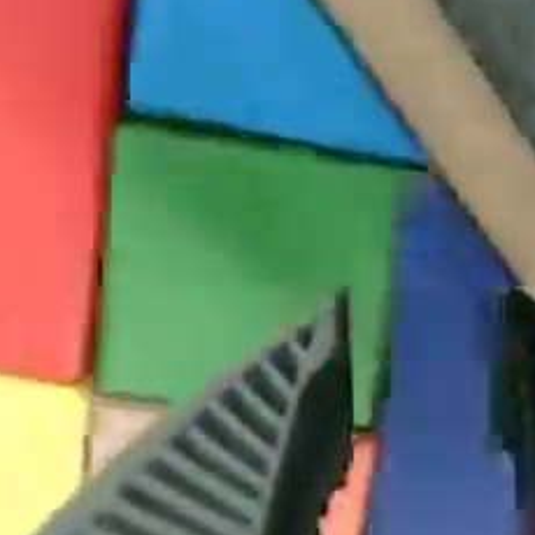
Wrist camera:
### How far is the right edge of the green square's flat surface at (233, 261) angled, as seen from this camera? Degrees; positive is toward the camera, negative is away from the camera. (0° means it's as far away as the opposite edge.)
12

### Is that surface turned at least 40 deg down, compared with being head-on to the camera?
no

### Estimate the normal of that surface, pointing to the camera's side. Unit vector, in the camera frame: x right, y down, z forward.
[-0.17, 0.42, -0.89]

